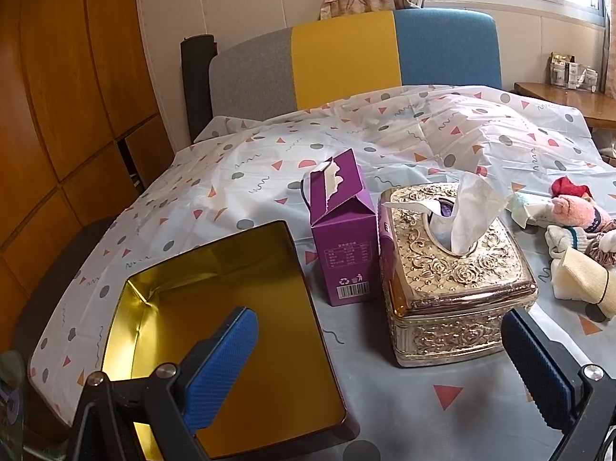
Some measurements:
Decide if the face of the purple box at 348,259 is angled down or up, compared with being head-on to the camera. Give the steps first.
Normal (right, down, forward): [0.03, 0.59, -0.80]
Result: Down.
